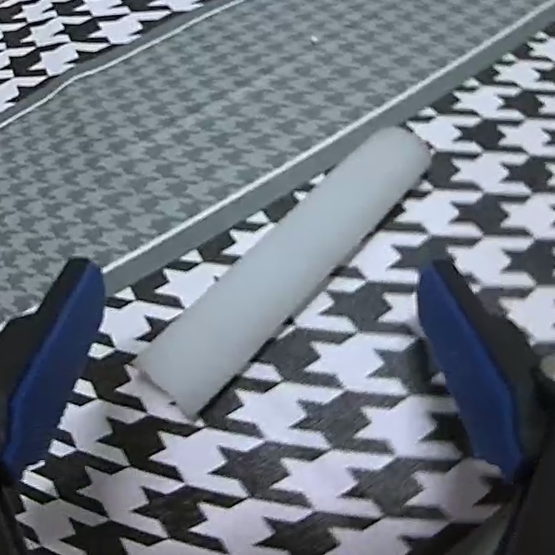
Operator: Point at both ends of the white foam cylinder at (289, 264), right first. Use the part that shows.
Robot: (414, 133) and (157, 388)
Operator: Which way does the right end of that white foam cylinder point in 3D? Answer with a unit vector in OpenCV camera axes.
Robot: x=0.69, y=-0.69, z=0.22
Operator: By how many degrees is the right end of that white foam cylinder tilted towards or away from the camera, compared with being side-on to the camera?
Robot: 17 deg away
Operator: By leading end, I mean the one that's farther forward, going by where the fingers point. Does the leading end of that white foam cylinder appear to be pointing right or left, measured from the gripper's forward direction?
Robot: right
